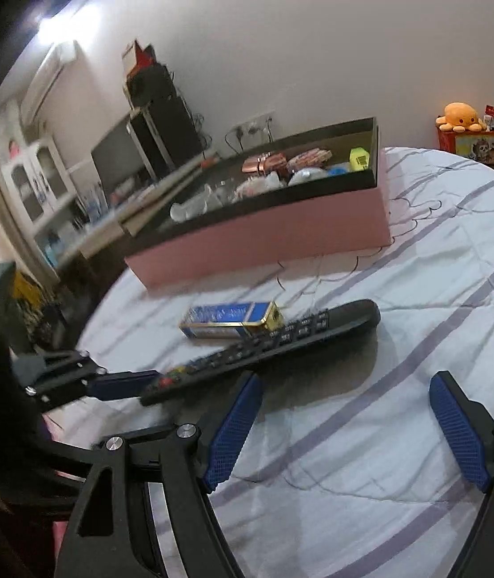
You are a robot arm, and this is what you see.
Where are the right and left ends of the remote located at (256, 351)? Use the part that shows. (377, 305) and (137, 394)
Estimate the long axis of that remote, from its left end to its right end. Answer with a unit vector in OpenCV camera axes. x=0.88, y=-0.37, z=-0.30
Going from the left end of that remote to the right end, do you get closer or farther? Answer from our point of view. Closer
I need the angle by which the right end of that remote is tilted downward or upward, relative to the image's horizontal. 20° upward
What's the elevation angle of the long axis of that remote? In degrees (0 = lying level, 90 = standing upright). 0°
